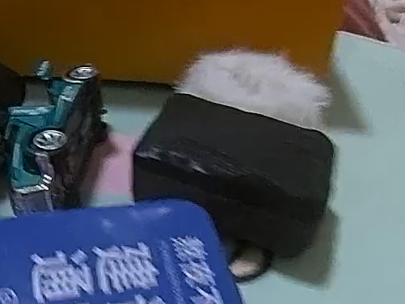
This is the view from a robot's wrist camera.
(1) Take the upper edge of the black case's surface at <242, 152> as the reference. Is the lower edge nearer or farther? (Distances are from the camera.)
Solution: Nearer.
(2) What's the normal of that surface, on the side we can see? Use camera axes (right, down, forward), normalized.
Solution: (0.14, -0.77, -0.63)
